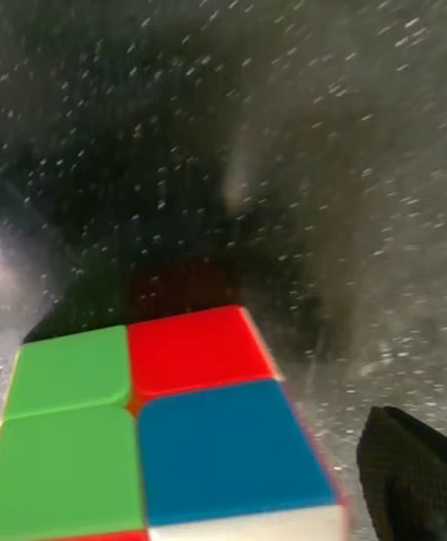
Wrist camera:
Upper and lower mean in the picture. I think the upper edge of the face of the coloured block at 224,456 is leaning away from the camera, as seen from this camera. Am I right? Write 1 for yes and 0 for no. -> 1
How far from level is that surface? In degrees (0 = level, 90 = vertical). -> 89 degrees.
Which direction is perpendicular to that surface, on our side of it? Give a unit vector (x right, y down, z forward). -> x=-0.12, y=-0.88, z=-0.46
